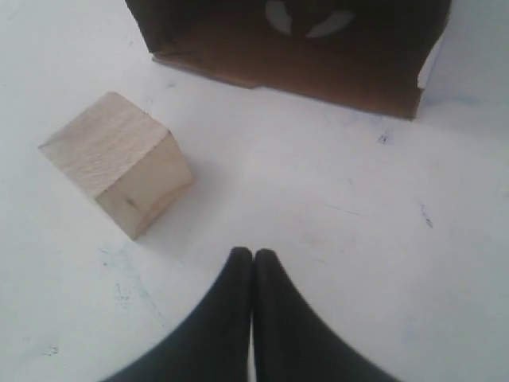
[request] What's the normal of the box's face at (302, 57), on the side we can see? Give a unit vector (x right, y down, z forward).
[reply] (-0.08, -0.48, -0.87)
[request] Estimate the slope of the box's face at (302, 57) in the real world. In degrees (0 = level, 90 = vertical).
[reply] 1°
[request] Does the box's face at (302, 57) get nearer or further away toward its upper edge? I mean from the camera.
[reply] further away
